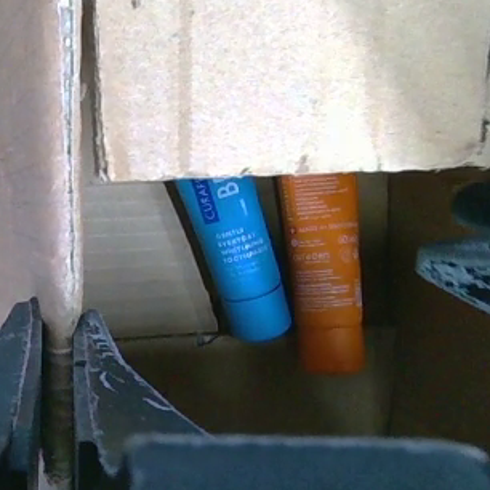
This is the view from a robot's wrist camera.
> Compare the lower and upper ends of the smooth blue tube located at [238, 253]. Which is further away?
The lower end
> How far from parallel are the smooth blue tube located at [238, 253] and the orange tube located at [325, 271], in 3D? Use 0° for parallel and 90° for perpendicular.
16 degrees
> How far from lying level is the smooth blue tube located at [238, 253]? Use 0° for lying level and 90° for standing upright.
1 degree
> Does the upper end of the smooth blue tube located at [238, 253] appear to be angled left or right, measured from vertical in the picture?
Left
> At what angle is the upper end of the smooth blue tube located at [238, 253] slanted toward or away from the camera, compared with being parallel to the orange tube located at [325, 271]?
7 degrees toward the camera
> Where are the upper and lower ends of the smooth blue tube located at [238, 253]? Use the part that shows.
[209, 169] and [268, 339]
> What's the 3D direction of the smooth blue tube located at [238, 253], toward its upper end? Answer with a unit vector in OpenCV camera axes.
(-0.31, -0.92, -0.24)
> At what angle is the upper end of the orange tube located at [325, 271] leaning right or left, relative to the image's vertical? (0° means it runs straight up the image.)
3 degrees left
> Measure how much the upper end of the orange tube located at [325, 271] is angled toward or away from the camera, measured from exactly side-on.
10 degrees toward the camera
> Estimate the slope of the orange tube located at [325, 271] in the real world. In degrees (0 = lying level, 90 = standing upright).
0 degrees
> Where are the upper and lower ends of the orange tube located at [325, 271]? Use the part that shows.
[320, 173] and [330, 372]
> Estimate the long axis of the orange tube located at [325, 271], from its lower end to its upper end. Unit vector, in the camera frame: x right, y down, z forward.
(-0.06, -0.99, -0.12)
